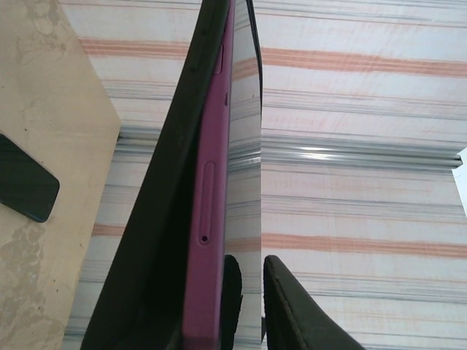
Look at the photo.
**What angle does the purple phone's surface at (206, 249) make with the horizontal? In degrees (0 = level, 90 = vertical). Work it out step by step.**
Normal (right, down, forward): x=0.12, y=-0.35, z=-0.93
Up: x=1.00, y=0.06, z=0.01
Result: 85°.

